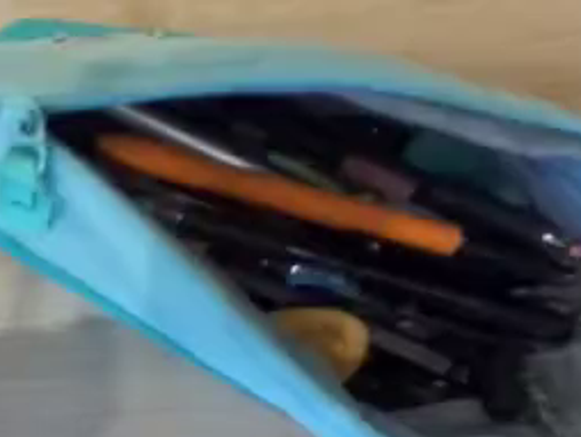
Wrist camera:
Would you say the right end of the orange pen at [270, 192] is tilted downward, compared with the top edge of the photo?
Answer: yep
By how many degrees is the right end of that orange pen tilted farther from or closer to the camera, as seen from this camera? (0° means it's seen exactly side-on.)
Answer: farther from the camera by 4 degrees
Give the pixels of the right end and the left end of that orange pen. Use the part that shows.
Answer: [462, 244] and [97, 145]
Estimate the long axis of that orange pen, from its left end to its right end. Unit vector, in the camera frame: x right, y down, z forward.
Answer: (0.95, 0.31, 0.10)
